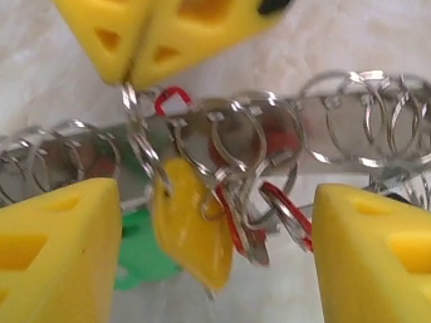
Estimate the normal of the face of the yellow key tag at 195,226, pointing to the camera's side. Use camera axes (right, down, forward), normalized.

x=0.65, y=0.02, z=-0.76

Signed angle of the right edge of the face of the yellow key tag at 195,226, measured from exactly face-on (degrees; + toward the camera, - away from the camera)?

-38

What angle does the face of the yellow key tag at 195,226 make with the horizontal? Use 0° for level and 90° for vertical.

65 degrees

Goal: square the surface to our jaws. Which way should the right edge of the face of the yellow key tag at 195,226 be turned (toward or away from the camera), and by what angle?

turn it 40 degrees toward the camera

